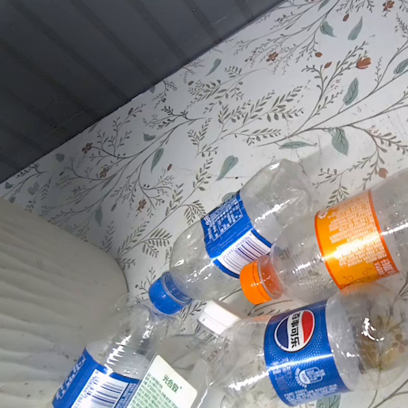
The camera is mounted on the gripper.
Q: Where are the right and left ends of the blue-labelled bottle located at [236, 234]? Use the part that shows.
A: [303, 170] and [161, 306]
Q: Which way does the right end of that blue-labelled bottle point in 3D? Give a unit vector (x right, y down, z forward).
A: (0.66, -0.67, -0.34)
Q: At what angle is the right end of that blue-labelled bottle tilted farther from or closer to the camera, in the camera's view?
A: 21 degrees closer
